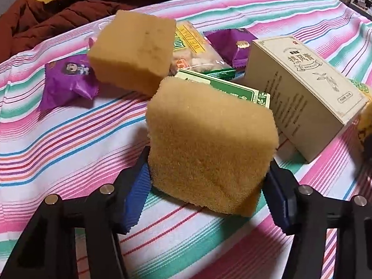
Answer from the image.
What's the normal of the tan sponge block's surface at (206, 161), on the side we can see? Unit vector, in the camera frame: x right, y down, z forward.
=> (-0.24, 0.49, -0.84)
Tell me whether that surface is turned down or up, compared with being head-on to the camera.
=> Down.
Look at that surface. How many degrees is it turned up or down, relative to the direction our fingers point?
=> Down by 2°.
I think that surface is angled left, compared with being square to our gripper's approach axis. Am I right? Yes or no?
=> Yes.
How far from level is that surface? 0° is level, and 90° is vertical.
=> 63°.
